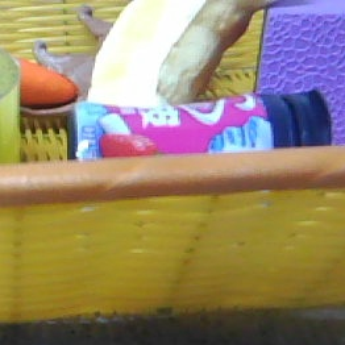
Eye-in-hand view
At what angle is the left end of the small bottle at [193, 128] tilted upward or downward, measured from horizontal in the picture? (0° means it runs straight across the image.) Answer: 4° downward
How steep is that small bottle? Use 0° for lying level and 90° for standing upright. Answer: 4°
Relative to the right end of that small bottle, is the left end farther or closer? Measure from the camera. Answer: Closer
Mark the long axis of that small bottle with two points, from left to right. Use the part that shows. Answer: [68, 137] and [332, 118]
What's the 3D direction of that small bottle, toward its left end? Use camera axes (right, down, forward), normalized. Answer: [-0.98, 0.04, -0.17]
